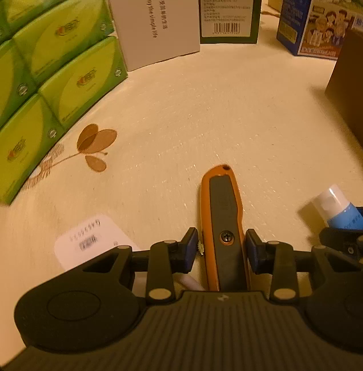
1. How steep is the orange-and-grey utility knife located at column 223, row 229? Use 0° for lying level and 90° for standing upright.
3 deg.
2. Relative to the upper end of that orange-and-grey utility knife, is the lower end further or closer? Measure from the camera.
Closer.
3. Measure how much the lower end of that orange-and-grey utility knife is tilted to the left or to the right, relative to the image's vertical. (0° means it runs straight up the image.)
6 deg to the right.
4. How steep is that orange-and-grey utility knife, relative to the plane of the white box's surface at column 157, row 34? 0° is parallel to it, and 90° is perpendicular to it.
68 deg.
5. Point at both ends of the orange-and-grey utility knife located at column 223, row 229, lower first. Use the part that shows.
column 230, row 292 and column 216, row 165
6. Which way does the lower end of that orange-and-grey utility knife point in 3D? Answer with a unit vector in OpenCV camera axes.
x=0.00, y=0.85, z=-0.52
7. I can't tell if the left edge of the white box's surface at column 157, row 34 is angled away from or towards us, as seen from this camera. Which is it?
Towards us.
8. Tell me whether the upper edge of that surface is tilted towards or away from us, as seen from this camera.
Towards us.
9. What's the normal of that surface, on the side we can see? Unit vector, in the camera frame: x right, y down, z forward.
x=0.37, y=0.78, z=-0.50
